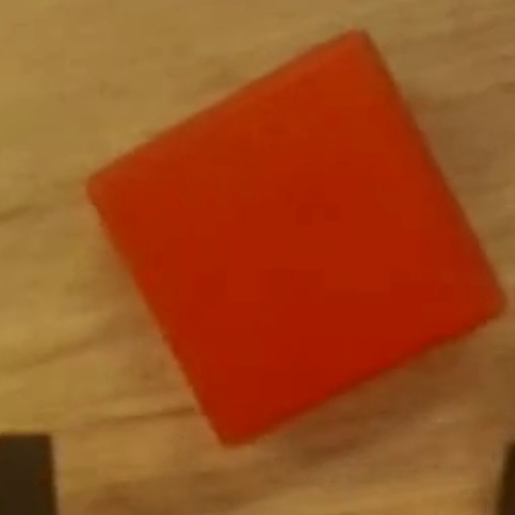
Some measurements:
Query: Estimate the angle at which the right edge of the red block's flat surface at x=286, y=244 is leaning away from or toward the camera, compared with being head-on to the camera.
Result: 0°
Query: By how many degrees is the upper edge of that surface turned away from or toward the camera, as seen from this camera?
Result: 1° toward the camera
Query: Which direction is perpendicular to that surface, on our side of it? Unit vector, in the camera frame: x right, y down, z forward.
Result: (-0.02, 0.03, -1.00)
